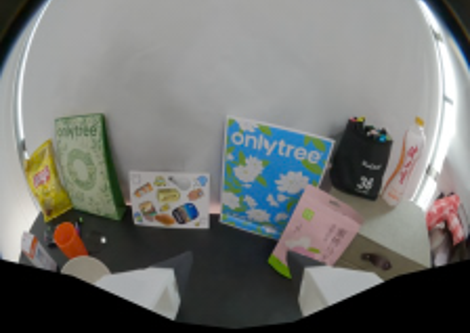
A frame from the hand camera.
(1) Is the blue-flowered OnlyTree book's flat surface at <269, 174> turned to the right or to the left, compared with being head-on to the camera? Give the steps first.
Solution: Normal (right, down, forward): (-0.36, 0.43, -0.83)
Result: To the left
